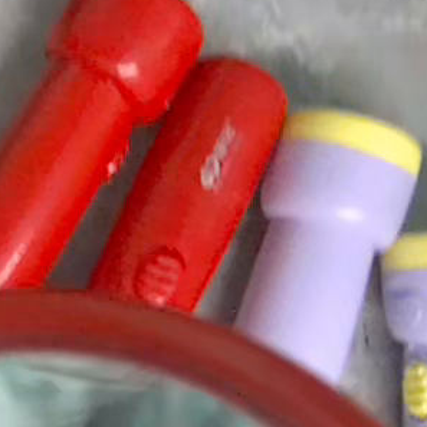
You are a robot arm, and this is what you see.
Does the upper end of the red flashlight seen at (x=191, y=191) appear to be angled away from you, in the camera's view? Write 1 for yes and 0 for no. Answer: 1
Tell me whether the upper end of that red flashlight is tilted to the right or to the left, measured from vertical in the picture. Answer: to the right
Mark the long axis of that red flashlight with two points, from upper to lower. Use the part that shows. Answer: (x=251, y=64) and (x=133, y=314)
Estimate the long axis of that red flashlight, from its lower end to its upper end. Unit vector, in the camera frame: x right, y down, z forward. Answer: (0.43, -0.87, 0.24)
